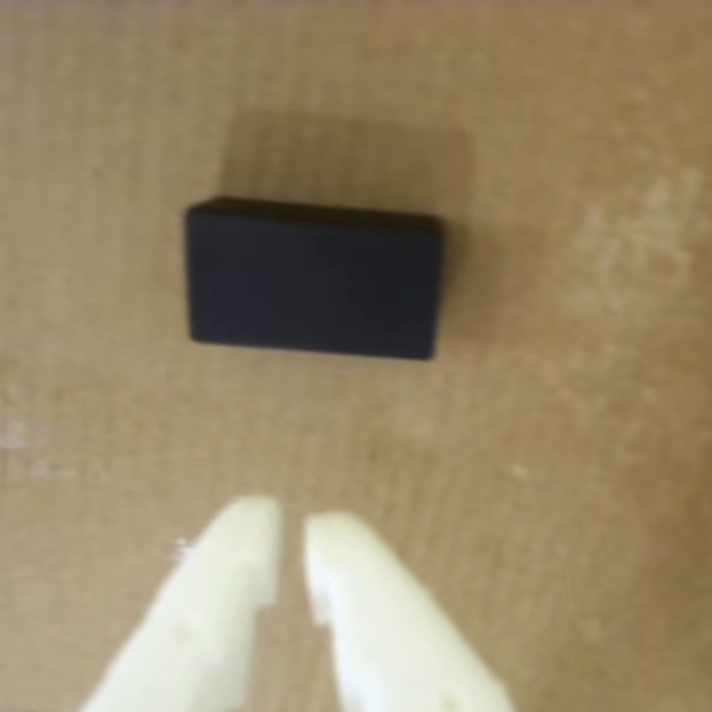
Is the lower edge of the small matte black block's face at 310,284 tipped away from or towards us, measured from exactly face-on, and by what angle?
21° away.
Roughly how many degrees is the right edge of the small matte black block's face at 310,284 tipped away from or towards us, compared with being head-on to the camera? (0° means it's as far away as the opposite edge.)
5° towards.
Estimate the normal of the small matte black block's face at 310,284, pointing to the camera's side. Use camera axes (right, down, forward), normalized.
(-0.05, 0.41, -0.91)
